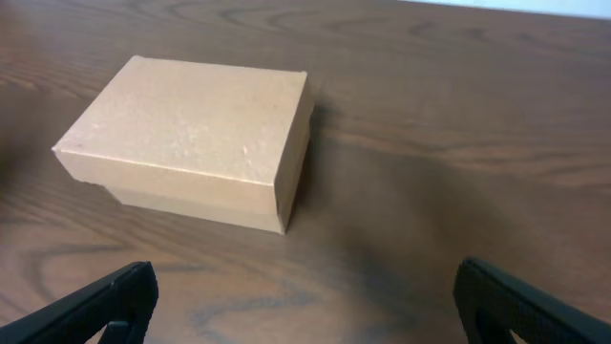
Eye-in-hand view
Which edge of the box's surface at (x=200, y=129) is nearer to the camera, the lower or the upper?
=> the lower edge
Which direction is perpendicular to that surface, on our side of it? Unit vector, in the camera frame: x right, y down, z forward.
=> [-0.02, -0.56, -0.83]
